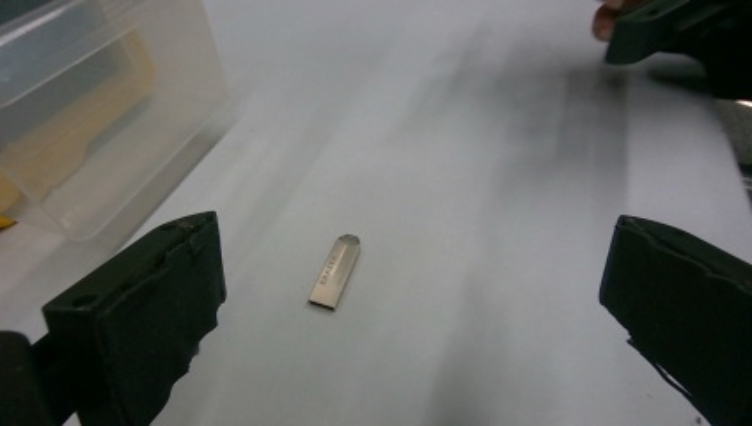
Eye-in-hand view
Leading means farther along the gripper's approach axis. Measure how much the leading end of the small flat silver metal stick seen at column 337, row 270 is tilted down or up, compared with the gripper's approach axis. 30° up.
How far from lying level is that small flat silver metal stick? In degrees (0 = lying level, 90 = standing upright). 1°.
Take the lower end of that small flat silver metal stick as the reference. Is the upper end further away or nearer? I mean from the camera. Further away.
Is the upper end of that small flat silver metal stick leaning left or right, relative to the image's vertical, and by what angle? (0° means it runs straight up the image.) 24° right.
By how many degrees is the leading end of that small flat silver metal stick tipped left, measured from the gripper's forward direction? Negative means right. -20
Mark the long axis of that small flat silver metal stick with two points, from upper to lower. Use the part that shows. column 353, row 235 and column 320, row 307
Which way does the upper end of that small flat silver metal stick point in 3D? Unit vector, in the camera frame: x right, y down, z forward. (0.30, -0.71, 0.63)
